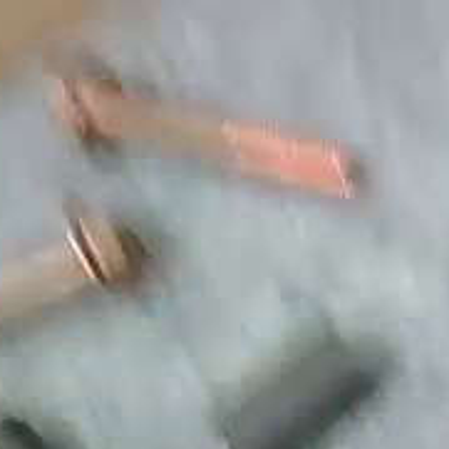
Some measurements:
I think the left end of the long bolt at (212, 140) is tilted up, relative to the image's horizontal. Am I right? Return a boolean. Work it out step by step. Ends: left (52, 98); right (360, 179)
Result: true
